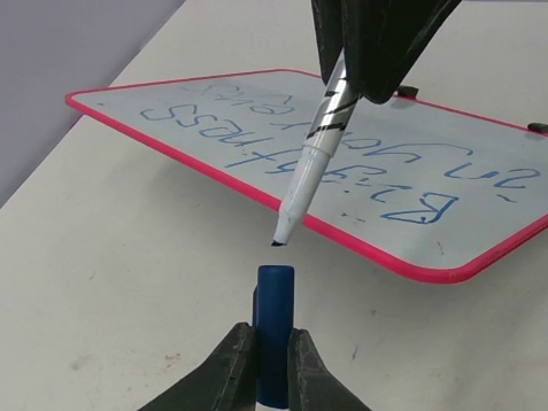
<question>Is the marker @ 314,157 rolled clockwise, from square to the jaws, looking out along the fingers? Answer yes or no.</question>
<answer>yes</answer>
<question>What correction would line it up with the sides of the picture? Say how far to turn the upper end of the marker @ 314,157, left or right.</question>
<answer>turn it left by 22°</answer>
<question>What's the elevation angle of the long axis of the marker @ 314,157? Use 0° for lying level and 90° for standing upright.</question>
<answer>34°</answer>
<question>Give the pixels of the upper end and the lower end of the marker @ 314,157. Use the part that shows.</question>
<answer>355,60 and 277,247</answer>
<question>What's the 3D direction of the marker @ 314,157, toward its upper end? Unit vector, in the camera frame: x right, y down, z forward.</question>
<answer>[0.38, -0.92, -0.06]</answer>
